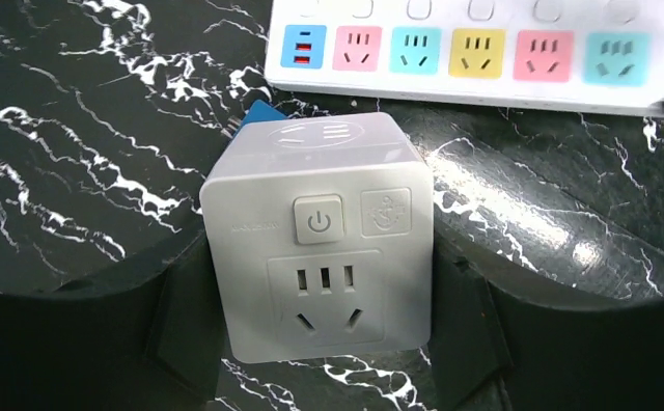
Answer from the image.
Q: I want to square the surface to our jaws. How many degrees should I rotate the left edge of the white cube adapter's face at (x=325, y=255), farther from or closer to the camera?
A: Turn it 1 degree farther from the camera.
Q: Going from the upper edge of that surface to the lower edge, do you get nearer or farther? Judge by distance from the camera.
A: Farther.
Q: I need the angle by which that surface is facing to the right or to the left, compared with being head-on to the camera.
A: 0 degrees.
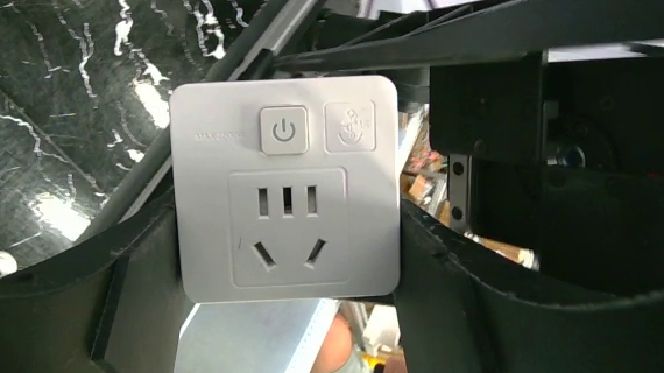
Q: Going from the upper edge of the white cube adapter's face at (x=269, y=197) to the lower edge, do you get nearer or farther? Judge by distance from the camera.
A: Farther.
